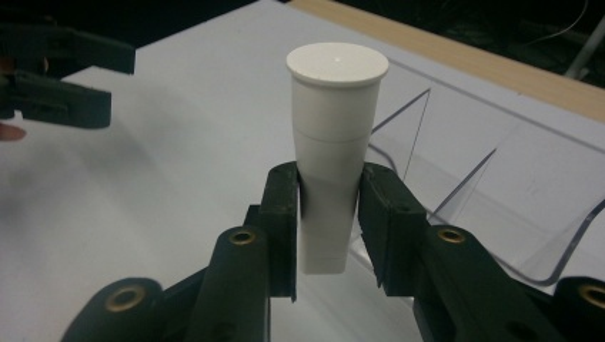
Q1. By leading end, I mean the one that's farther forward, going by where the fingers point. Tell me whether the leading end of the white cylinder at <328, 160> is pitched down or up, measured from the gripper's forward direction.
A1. Down

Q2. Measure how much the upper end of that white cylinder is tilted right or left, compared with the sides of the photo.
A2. 3 deg right

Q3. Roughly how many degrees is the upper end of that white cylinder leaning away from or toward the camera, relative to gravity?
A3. 11 deg away

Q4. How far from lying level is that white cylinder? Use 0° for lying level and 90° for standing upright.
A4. 79 deg

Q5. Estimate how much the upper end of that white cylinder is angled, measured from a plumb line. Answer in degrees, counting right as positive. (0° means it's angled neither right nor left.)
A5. 2

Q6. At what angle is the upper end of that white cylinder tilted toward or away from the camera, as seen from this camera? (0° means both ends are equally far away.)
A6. 42 deg toward

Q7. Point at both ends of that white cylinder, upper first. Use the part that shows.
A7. <334, 43> and <323, 274>

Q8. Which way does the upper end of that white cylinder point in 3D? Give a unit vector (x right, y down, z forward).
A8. x=-0.01, y=-0.79, z=-0.62

